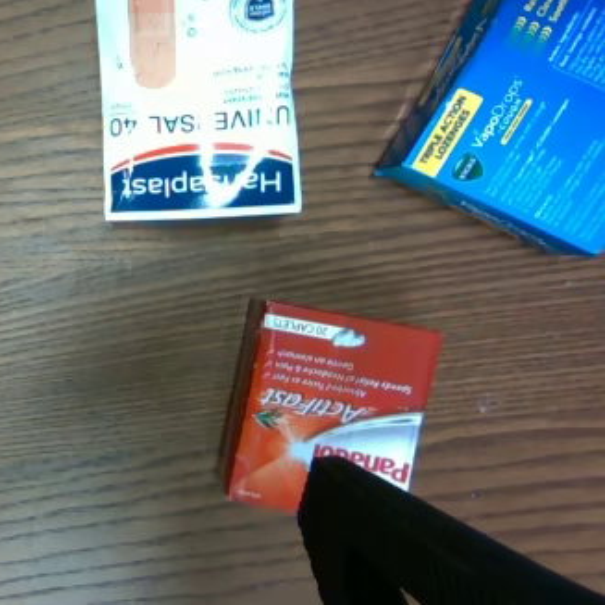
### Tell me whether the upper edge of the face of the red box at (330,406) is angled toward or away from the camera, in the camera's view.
toward the camera

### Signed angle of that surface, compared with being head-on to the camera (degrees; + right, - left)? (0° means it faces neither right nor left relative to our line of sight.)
18

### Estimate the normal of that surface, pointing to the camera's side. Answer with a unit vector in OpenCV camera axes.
[0.28, 0.10, -0.95]

